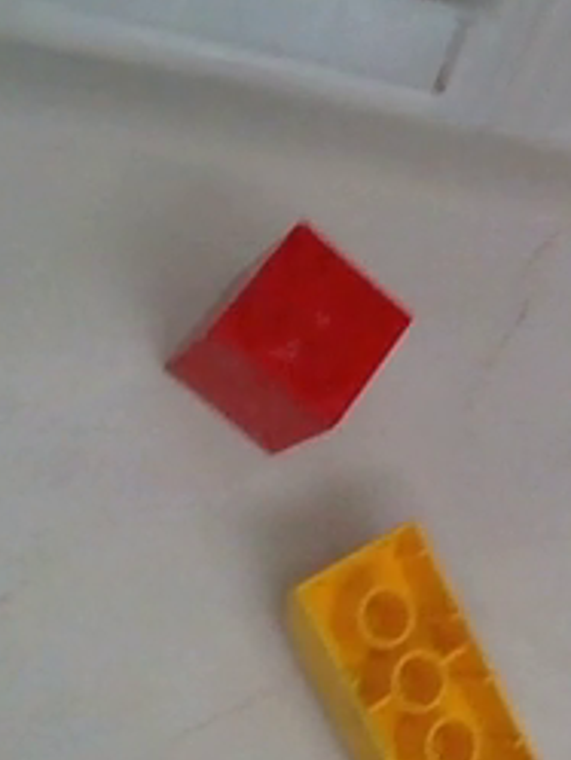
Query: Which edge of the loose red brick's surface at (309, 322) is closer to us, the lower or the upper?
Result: lower
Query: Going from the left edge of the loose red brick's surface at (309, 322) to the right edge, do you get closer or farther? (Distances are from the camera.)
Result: farther
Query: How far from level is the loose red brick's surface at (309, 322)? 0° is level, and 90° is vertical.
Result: 3 degrees
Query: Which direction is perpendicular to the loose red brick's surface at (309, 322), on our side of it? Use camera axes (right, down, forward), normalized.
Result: x=0.33, y=-0.16, z=-0.93
